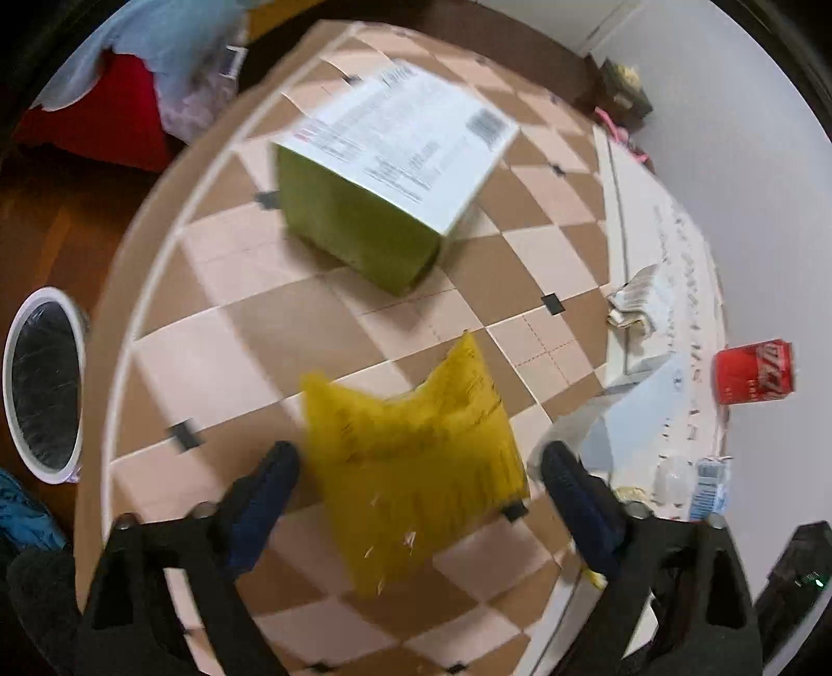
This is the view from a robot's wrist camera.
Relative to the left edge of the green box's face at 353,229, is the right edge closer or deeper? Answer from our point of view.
closer
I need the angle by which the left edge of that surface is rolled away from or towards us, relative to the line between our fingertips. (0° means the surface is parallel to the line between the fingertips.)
away from us by 28 degrees
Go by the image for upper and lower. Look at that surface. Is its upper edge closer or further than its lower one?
closer
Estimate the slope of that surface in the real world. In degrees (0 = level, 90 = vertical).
90 degrees
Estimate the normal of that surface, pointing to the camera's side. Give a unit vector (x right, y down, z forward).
[-0.47, 0.83, -0.30]
